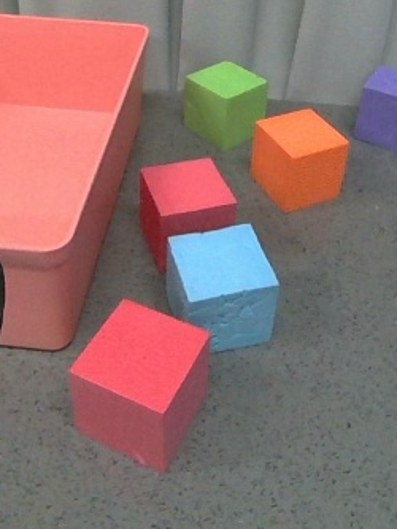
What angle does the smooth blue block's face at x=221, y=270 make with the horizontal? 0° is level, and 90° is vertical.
2 degrees.
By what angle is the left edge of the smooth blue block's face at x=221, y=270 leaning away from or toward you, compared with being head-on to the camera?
3 degrees toward me.
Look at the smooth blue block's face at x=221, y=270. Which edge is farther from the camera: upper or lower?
The upper edge.
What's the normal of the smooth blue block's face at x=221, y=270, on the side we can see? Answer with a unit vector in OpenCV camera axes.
(0.02, -0.71, -0.71)
